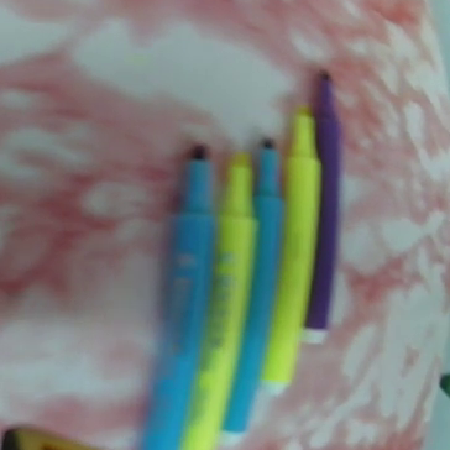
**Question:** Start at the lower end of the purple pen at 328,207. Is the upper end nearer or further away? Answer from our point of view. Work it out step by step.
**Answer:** Ends: upper 324,72; lower 314,342
Axis, lower to upper (right, down, forward): (0.09, -0.98, 0.16)
Result: further away

